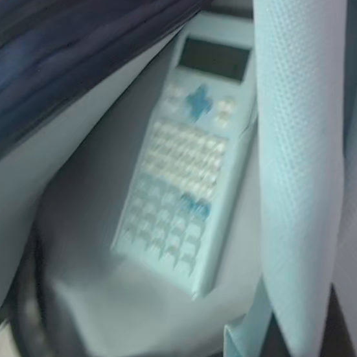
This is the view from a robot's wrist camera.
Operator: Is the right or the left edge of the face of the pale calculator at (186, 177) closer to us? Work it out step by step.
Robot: Normal (right, down, forward): [-0.63, -0.02, -0.78]
Result: Right.
